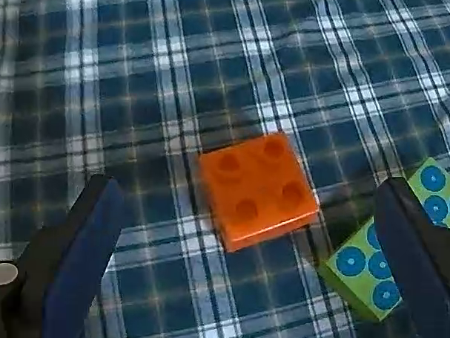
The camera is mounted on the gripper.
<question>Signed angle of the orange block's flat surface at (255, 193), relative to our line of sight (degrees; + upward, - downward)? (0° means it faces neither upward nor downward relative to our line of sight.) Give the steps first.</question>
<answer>Normal (right, down, forward): (0.05, -0.30, -0.95)
Result: 15</answer>
